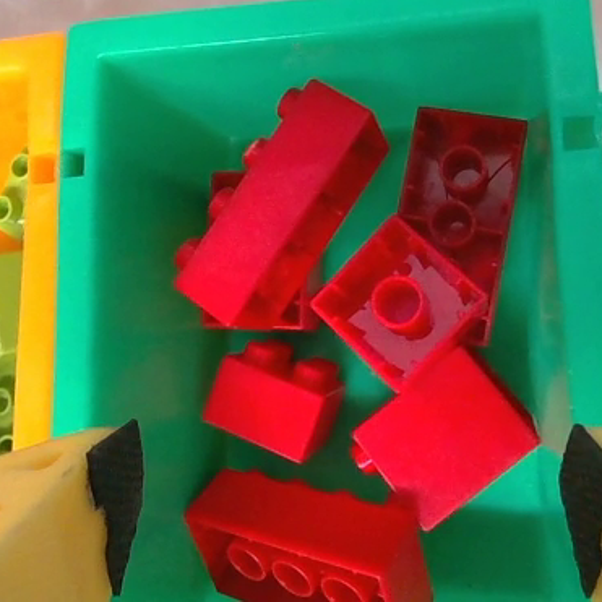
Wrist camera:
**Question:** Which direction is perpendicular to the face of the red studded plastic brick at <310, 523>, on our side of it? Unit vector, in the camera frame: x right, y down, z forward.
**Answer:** (-0.22, -0.86, -0.46)

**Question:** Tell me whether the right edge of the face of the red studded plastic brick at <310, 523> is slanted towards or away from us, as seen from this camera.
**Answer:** Towards.

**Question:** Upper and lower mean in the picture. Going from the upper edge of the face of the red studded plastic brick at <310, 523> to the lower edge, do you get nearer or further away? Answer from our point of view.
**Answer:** Nearer.

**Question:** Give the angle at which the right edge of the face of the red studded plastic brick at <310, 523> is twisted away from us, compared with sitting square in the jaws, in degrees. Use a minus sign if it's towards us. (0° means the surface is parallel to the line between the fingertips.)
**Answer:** -11

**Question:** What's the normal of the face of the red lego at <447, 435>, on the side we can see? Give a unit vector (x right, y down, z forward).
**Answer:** (-0.30, 0.02, -0.96)

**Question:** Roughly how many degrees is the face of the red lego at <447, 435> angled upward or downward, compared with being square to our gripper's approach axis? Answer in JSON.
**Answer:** {"direction": "up", "degrees": 32}

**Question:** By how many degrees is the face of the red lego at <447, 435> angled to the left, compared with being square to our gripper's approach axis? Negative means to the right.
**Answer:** 16

